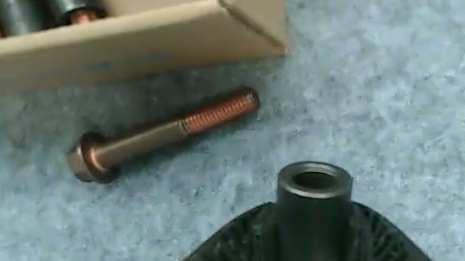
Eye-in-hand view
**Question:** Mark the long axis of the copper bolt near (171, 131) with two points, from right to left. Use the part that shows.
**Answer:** (258, 97) and (71, 169)

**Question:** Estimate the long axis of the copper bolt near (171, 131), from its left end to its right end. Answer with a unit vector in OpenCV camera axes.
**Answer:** x=0.88, y=-0.34, z=-0.33

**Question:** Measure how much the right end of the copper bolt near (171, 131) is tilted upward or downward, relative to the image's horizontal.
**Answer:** 21° up

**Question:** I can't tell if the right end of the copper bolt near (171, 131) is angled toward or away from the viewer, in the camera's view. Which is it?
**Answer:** toward

